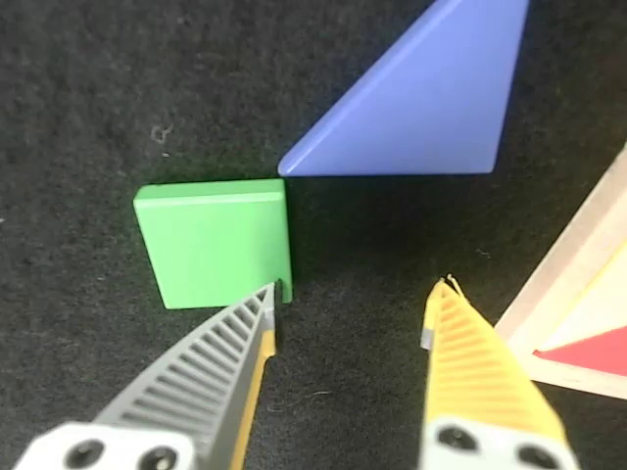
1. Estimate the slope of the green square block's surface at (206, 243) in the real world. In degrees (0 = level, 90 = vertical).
1°
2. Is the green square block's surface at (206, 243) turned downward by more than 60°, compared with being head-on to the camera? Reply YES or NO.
NO
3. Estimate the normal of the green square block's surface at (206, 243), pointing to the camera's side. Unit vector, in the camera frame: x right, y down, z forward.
(0.00, 0.58, -0.81)
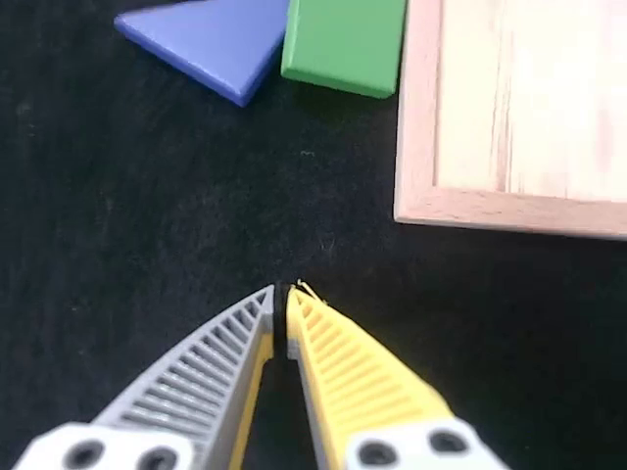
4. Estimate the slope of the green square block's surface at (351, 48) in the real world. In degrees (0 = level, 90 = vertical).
6°
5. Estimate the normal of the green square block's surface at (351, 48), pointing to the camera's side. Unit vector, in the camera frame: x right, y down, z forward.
(0.12, -0.06, -0.99)
